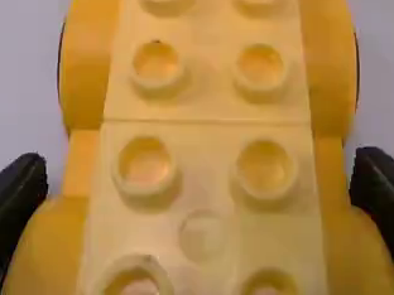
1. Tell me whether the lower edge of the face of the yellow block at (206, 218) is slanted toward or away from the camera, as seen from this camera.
Toward.
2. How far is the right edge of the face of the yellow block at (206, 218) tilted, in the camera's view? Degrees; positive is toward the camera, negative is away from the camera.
-2
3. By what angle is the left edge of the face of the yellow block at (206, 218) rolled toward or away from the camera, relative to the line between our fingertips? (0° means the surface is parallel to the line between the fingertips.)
3° toward.
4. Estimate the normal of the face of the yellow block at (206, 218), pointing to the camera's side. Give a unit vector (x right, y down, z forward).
x=0.02, y=-0.35, z=-0.94
